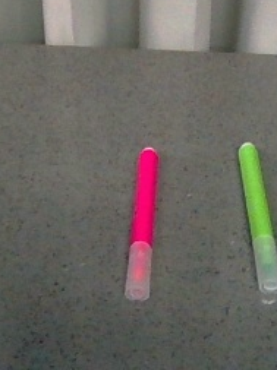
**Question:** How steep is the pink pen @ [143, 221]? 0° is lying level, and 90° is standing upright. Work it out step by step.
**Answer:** Ends: upper [150, 148]; lower [136, 300]
Axis, lower to upper (right, down, forward): x=0.08, y=-0.71, z=0.70
Up: x=0.02, y=-0.72, z=-0.70
Result: 1°.

